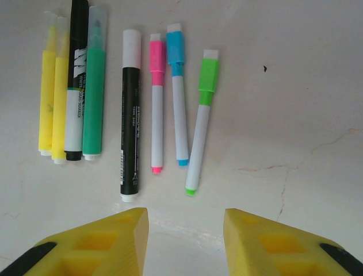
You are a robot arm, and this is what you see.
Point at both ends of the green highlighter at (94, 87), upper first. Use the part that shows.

(98, 6) and (91, 160)

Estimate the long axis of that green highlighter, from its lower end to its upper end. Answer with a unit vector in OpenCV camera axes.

x=0.05, y=-1.00, z=-0.04

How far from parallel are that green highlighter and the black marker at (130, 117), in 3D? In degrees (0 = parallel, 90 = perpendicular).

1°

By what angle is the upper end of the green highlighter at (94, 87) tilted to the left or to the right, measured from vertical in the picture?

Right by 2°

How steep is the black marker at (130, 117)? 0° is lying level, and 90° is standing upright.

1°

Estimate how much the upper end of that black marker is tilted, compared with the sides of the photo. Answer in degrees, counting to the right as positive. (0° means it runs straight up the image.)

1

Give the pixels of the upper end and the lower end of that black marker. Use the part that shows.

(132, 29) and (128, 201)

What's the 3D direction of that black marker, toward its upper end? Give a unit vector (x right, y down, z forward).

x=0.03, y=-1.00, z=-0.04

